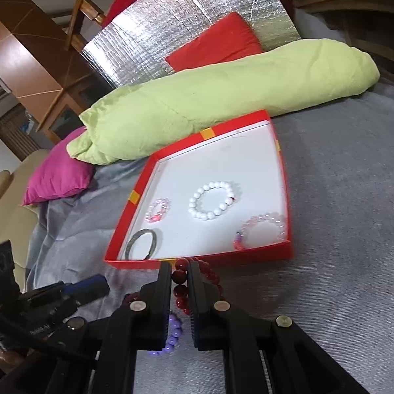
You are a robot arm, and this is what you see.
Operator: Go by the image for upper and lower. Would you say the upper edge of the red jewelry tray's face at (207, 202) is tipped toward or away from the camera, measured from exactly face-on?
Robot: away
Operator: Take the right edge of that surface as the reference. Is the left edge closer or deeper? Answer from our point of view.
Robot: deeper
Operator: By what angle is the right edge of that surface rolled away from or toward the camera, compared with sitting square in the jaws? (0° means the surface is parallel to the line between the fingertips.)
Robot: 35° toward
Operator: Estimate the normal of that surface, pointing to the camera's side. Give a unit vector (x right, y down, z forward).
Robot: x=-0.51, y=-0.63, z=-0.59
